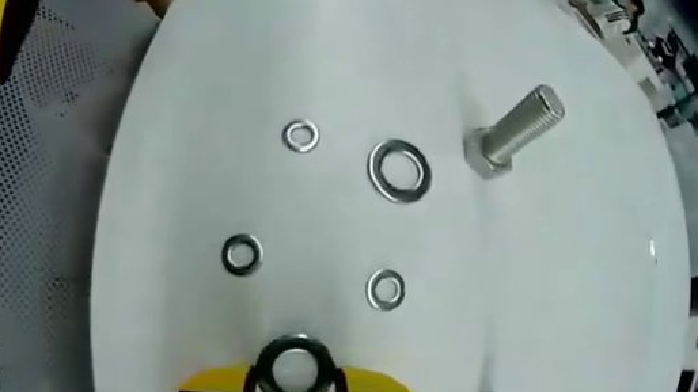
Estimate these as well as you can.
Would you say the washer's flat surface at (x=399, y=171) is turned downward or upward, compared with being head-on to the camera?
upward

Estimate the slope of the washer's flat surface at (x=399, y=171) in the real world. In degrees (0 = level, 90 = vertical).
0 degrees

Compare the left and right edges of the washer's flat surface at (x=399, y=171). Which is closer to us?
the left edge

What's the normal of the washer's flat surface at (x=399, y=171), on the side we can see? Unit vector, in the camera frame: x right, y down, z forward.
(0.19, -0.33, -0.92)

